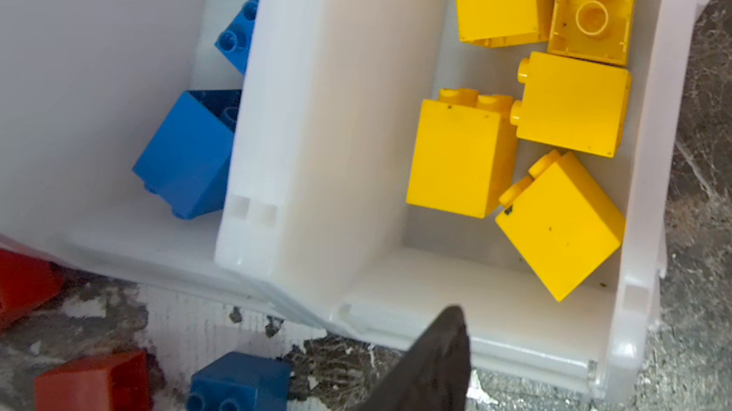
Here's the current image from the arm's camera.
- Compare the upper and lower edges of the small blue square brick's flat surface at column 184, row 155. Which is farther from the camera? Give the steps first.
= Normal (right, down, forward): x=-0.53, y=0.21, z=-0.82
Result: the lower edge
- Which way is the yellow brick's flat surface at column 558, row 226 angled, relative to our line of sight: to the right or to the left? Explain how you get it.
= Normal (right, down, forward): x=-0.55, y=0.19, z=-0.81
Result: to the left
